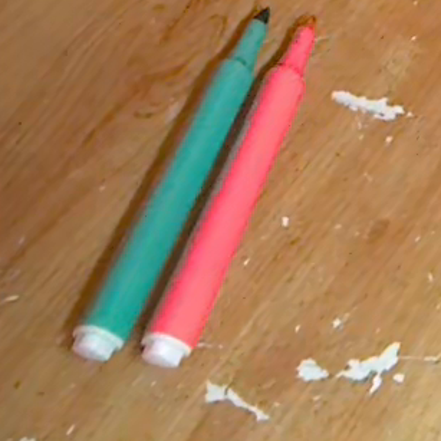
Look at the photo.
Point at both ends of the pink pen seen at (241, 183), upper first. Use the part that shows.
(311, 23) and (160, 366)

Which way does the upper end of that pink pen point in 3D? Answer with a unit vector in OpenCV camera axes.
x=0.35, y=-0.88, z=0.32

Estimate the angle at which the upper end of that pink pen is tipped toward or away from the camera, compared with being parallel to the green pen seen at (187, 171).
2° away

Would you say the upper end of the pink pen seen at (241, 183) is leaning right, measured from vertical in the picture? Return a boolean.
true

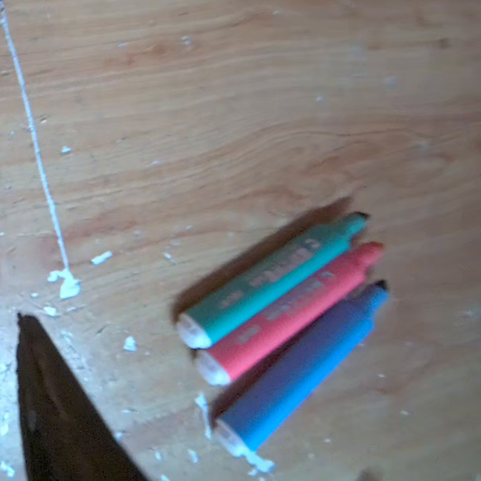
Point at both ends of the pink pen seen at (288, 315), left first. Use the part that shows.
(204, 377) and (383, 245)

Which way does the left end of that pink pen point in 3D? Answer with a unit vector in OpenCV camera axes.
x=-0.63, y=0.51, z=-0.58

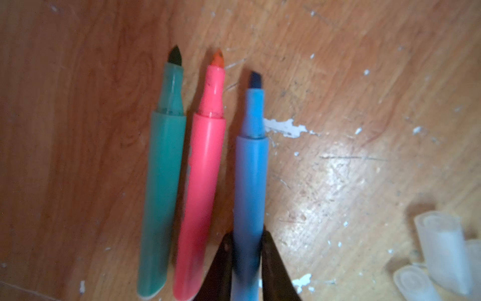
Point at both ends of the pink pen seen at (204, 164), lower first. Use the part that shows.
(186, 300) and (219, 50)

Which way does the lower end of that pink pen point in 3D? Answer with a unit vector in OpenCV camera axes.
x=-0.18, y=0.95, z=0.25

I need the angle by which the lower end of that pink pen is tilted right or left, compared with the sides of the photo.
8° left

